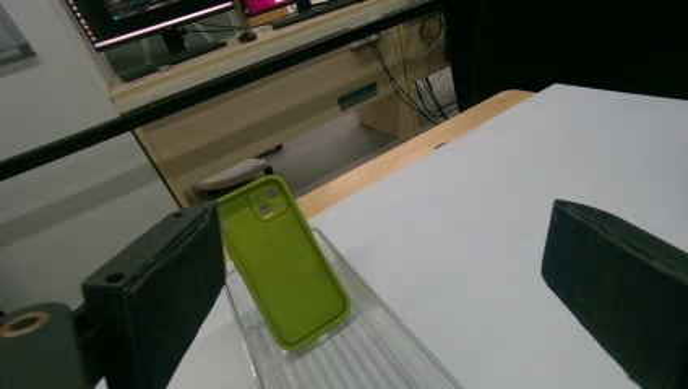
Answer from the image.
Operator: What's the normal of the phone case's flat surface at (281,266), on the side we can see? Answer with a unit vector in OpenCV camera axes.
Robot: x=0.21, y=-0.19, z=-0.96
